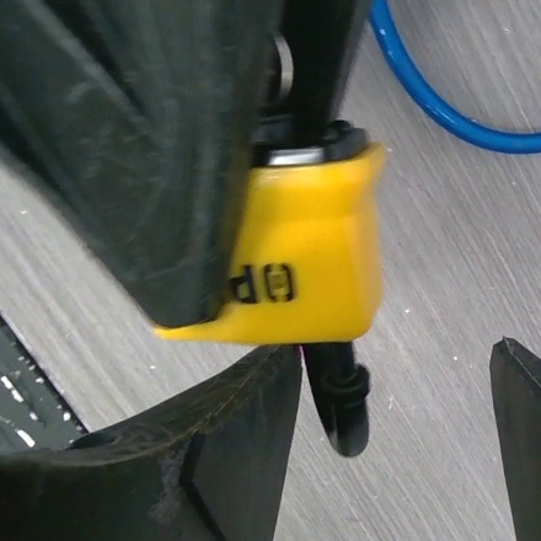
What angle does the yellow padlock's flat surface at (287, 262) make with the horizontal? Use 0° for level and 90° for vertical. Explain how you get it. Normal (right, down, forward): [-0.22, 0.42, -0.88]
Up: [-0.16, 0.18, -0.97]
Result: 15 degrees.
